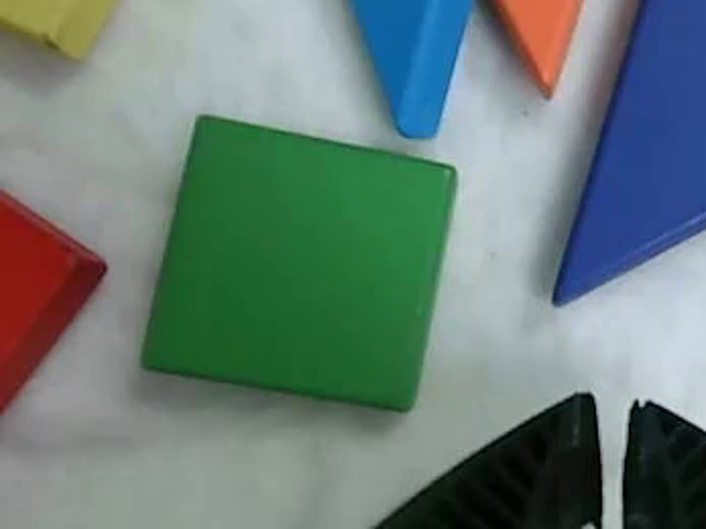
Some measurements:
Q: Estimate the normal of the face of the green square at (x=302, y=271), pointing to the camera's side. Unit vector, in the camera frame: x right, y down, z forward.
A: (-0.21, -0.11, -0.97)
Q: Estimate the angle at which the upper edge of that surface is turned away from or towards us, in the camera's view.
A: Away by 6°
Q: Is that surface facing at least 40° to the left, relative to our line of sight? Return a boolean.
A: False
